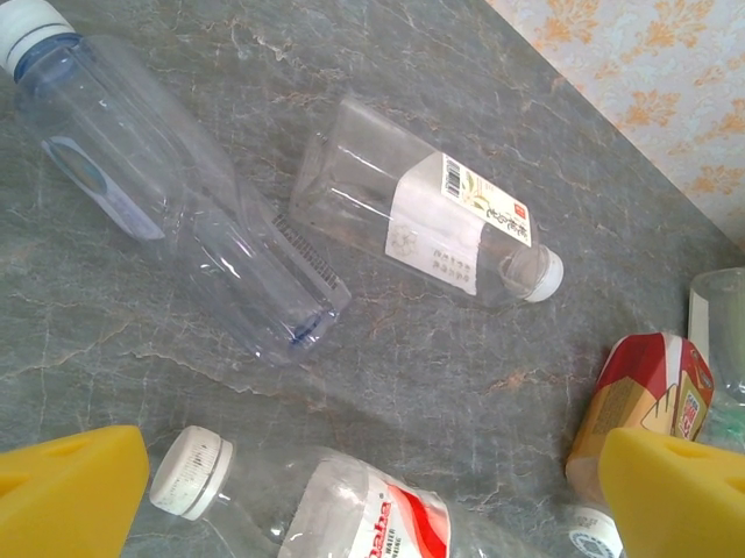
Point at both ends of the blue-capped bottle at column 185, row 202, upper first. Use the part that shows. column 0, row 6 and column 317, row 343
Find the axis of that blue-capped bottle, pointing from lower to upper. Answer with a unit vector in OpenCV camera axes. x=-0.63, y=-0.73, z=-0.24
